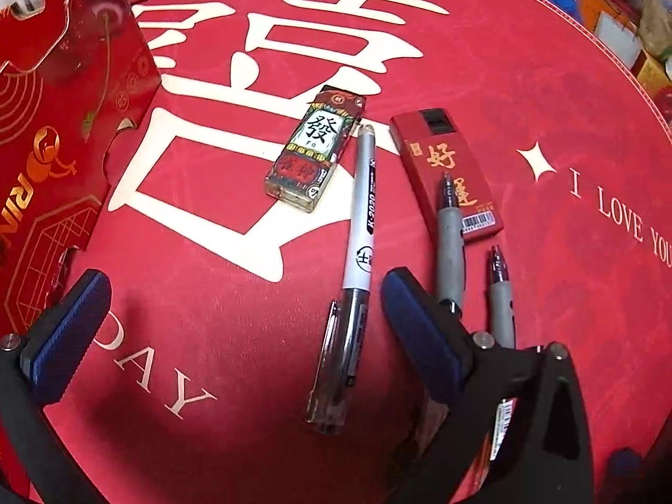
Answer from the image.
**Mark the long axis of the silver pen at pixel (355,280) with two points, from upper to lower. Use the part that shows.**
(368,124) and (321,432)

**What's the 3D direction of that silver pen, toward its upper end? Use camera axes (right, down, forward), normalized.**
(0.14, -0.93, 0.34)

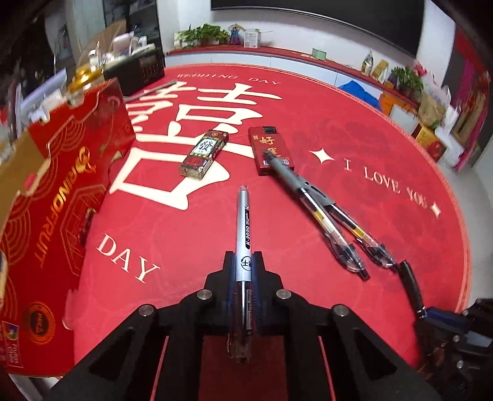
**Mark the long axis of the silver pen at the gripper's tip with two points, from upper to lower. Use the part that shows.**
(243,185) and (241,360)

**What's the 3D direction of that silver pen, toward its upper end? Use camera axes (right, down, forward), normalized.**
(0.00, -0.81, 0.58)

